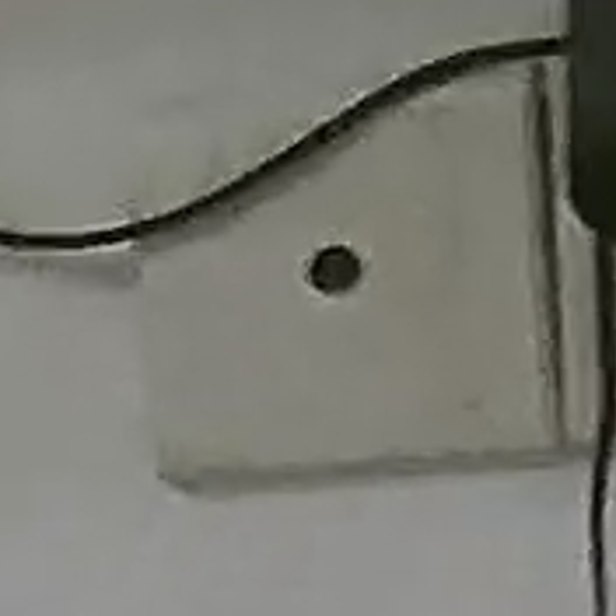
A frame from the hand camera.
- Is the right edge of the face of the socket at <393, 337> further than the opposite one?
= No
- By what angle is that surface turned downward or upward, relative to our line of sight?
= 1° down
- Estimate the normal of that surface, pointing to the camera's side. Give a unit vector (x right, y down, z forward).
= x=-0.29, y=0.01, z=-0.96
